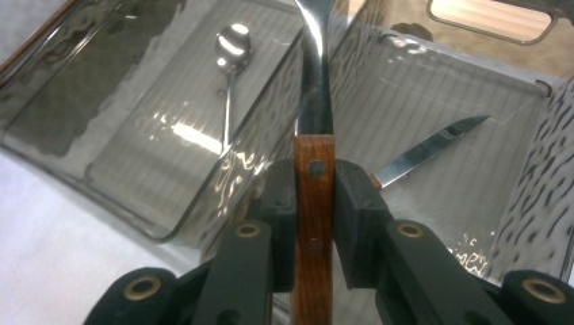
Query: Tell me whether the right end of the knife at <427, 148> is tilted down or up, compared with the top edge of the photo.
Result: up
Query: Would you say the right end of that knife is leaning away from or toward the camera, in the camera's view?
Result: away from the camera
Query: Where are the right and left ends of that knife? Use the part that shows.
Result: <486, 112> and <377, 180>
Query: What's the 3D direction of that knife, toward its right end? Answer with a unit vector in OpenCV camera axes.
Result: [0.86, -0.51, 0.10]
